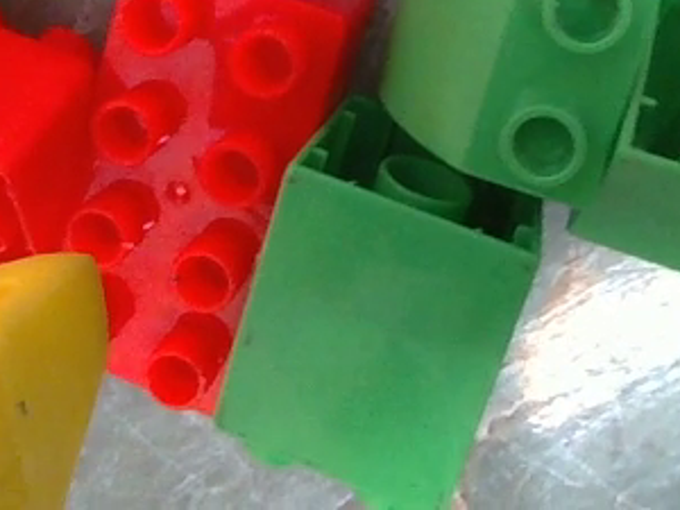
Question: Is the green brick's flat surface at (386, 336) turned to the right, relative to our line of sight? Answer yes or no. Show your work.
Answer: Normal (right, down, forward): [-0.24, 0.45, -0.86]
Result: No

